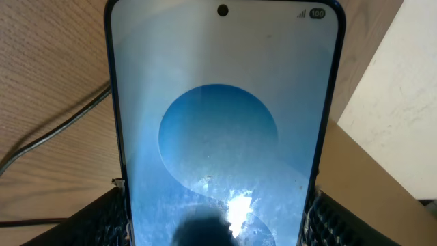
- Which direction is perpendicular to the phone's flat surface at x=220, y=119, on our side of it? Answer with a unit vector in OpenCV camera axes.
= (-0.04, 0.29, -0.96)
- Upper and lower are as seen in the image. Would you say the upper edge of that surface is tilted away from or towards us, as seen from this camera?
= Towards us.
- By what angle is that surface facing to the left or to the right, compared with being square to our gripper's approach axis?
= 2 degrees to the left.
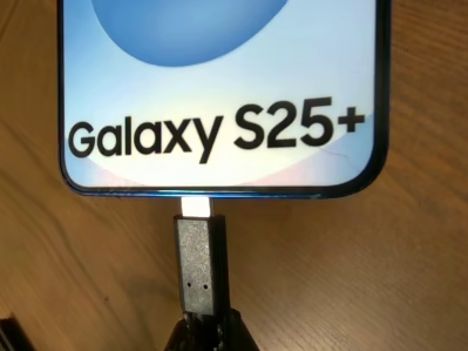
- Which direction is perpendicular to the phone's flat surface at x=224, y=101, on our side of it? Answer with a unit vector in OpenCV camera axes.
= (-0.30, -0.01, -0.95)
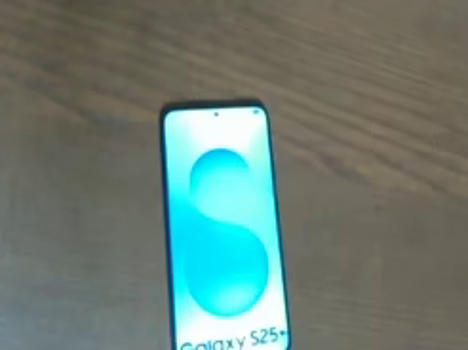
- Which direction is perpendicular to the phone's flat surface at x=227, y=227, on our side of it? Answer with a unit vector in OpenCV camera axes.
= (0.30, -0.05, -0.95)
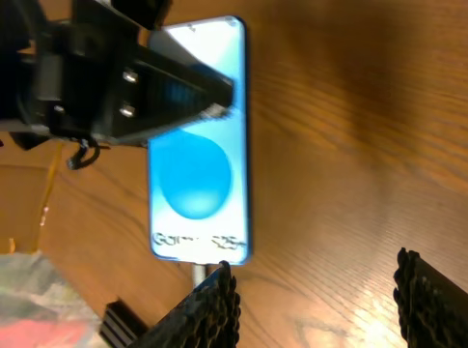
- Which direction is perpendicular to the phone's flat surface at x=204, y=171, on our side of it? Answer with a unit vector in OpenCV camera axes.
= (-0.45, 0.07, -0.89)
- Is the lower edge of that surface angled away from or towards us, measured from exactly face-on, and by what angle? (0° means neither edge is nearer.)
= 5 degrees away from us.
